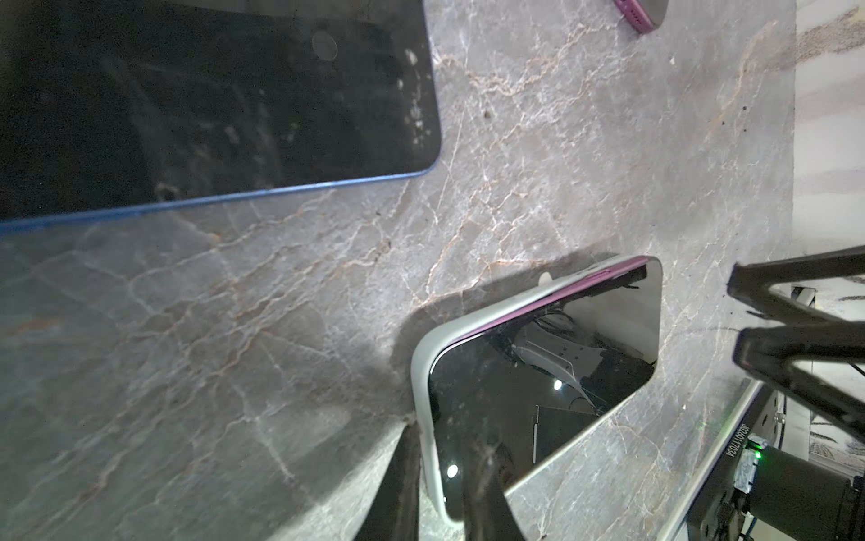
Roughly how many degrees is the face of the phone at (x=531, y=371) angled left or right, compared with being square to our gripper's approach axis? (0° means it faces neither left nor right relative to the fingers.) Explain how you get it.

Normal (right, down, forward): (0.46, 0.13, -0.88)
Fingers: (0.02, -0.46, 0.89)
Result: 30° right

